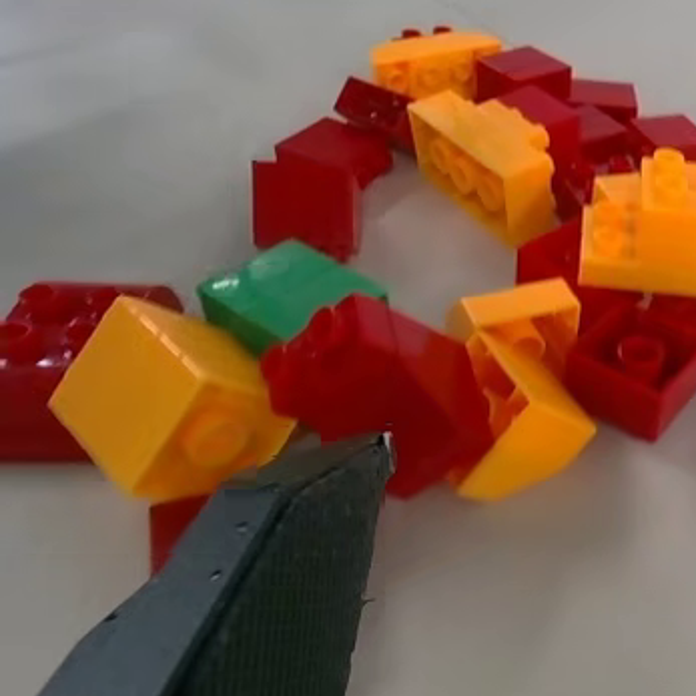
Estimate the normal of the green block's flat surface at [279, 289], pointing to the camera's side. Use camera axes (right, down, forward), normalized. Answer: (-0.07, -0.78, -0.63)
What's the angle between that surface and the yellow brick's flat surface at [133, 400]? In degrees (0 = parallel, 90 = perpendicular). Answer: 44°.
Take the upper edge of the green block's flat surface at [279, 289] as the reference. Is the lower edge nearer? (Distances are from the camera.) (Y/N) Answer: Y
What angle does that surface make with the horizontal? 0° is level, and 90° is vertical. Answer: 4°.
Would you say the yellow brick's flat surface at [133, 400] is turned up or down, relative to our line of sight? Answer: Up.
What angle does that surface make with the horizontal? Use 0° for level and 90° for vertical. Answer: 41°.
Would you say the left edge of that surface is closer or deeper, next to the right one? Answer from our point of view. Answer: Deeper.
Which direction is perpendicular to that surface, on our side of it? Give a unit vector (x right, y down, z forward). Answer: (-0.59, -0.25, -0.76)
